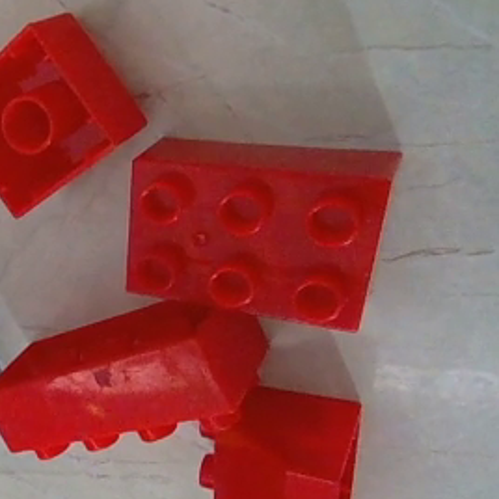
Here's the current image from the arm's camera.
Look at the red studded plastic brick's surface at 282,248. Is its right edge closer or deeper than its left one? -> closer
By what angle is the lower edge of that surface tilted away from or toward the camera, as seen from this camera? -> away by 17°
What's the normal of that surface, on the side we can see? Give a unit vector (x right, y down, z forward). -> [-0.22, 0.29, -0.93]
